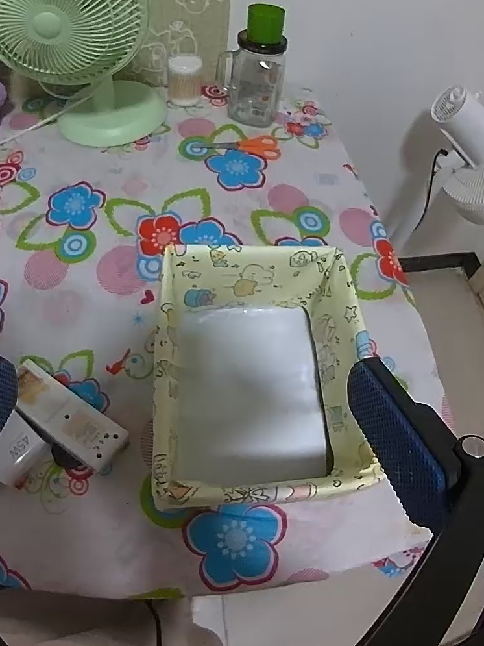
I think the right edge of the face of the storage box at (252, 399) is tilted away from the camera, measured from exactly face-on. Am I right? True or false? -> True
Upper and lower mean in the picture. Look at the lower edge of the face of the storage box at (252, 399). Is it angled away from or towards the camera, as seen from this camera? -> Towards
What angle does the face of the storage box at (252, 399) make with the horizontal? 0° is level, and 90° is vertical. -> 2 degrees
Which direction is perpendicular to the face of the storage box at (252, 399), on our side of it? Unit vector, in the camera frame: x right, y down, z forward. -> [0.11, -0.44, -0.89]
